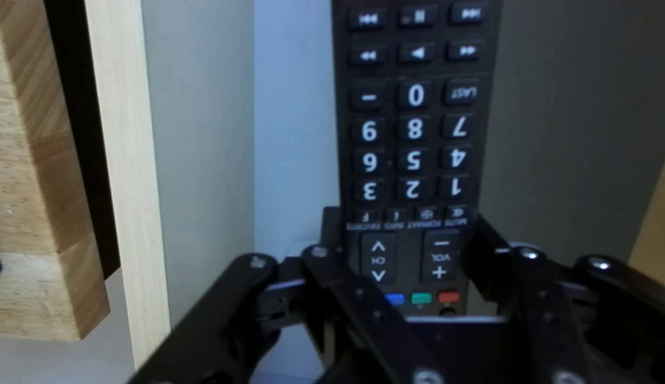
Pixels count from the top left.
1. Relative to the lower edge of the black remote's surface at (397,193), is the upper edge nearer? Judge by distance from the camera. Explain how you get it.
Normal (right, down, forward): [0.03, 0.35, -0.94]
Result: Yes.
